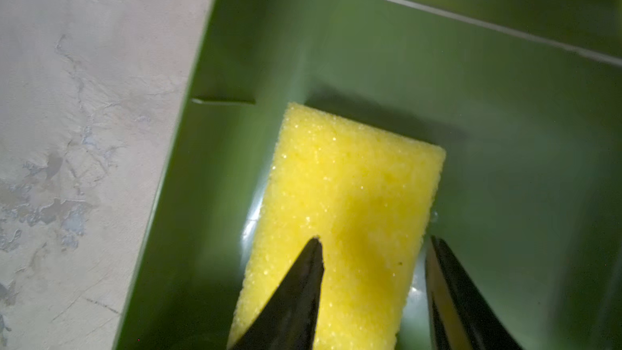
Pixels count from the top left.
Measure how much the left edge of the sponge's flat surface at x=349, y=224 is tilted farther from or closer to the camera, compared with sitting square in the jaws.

6 deg farther from the camera

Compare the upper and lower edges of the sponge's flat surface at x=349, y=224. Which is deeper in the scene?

The lower edge

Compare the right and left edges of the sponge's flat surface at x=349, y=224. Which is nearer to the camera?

The right edge

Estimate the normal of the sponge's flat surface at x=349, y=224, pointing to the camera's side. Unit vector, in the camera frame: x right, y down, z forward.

[-0.33, 0.15, -0.93]

